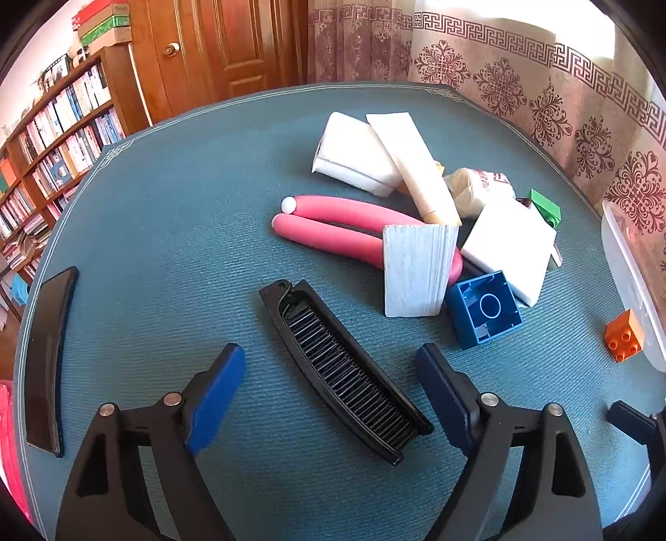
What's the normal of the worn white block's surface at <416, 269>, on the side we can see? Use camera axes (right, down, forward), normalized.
[-0.07, 0.68, -0.73]
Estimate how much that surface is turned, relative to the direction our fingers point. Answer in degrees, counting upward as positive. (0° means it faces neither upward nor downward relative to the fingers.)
-29
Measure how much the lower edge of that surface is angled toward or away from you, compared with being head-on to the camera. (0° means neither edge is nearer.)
43 deg away from me.
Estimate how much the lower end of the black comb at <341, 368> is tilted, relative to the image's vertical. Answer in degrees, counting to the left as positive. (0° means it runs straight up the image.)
-38
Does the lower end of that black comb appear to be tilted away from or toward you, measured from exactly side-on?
Toward me.
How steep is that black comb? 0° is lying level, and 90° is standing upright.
1 deg.
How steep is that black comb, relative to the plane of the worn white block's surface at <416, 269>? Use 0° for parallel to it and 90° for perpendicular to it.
48 deg.
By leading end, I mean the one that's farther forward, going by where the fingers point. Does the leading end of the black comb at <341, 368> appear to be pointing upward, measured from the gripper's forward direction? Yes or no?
Yes.
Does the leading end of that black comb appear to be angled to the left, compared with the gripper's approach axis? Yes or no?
Yes.
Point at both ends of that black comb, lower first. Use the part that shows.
<410, 452> and <276, 278>
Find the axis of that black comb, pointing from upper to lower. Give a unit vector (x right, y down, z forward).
[0.59, 0.67, -0.46]
